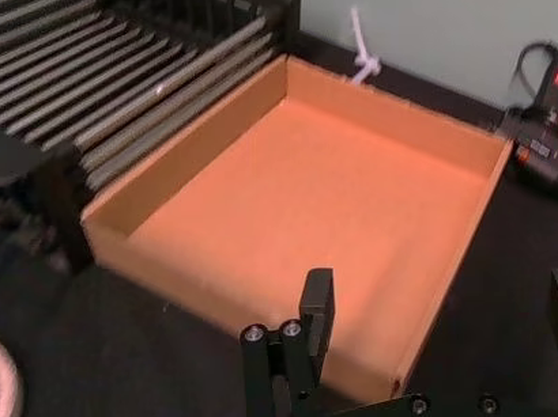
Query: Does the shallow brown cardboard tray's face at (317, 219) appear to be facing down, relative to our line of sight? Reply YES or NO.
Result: NO
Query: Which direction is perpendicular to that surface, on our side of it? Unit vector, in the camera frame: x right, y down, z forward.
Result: x=-0.03, y=-0.66, z=-0.75
